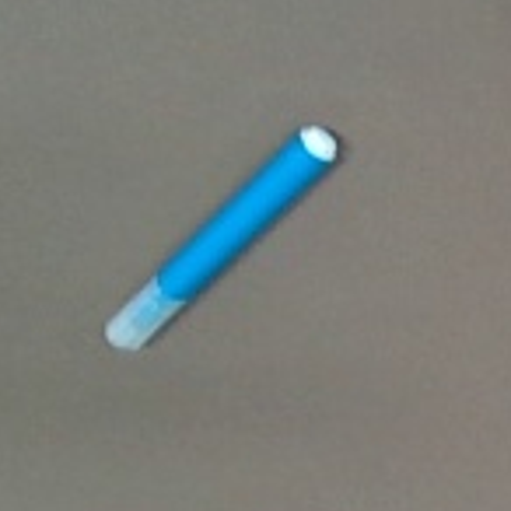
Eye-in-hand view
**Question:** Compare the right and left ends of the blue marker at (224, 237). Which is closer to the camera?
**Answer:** right

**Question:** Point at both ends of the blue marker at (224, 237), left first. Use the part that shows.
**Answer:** (114, 344) and (331, 135)

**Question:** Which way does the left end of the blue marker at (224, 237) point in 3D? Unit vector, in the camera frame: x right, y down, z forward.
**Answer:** (-0.60, 0.61, 0.51)

